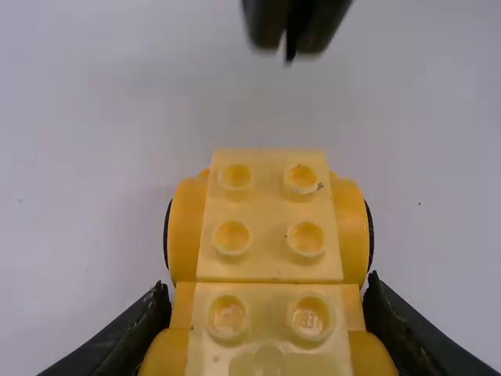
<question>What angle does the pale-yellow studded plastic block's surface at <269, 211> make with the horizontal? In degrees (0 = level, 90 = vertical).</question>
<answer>2 deg</answer>
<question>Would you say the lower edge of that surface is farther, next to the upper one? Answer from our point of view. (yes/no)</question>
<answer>No</answer>
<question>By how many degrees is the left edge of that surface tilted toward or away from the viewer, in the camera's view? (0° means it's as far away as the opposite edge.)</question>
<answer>4 deg toward</answer>
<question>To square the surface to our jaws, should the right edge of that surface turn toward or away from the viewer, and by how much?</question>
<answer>Turn it 2 deg toward the viewer</answer>
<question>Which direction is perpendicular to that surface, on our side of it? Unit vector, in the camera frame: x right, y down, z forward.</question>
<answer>x=0.01, y=-0.54, z=-0.84</answer>
